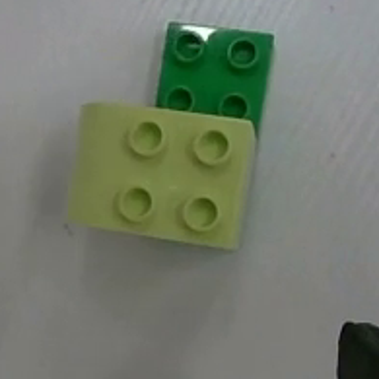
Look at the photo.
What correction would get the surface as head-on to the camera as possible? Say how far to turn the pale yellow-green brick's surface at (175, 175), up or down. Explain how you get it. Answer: Normal (right, down, forward): (-0.17, -0.03, -0.99)
Result: turn it down by 3°
